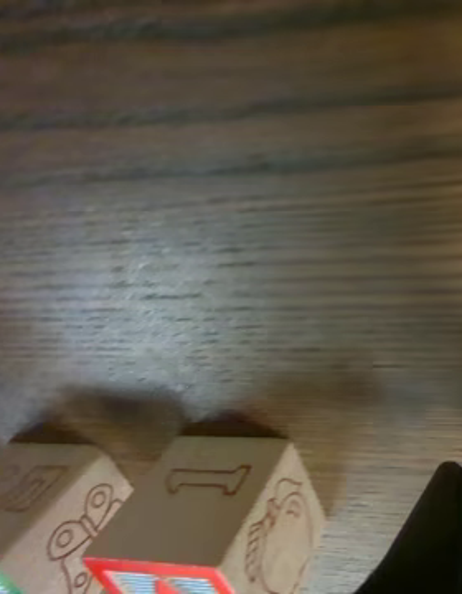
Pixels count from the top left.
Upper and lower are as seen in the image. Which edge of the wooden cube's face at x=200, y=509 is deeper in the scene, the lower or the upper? Upper
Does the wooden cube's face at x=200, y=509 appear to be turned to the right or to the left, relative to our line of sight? Left
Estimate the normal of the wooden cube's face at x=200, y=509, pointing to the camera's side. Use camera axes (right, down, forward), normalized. x=-0.34, y=-0.84, z=-0.43
